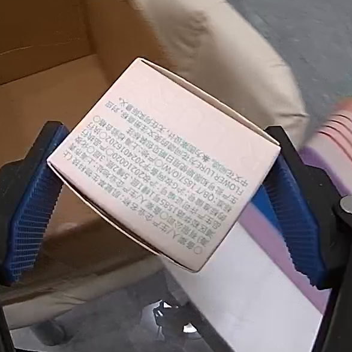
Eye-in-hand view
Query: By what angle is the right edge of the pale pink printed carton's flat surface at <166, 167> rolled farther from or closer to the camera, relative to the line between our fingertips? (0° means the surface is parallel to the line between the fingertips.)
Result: closer by 1 degree
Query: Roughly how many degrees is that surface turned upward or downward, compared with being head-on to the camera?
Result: up by 15 degrees
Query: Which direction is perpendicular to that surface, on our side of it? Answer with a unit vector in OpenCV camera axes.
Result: x=0.02, y=-0.23, z=-0.97
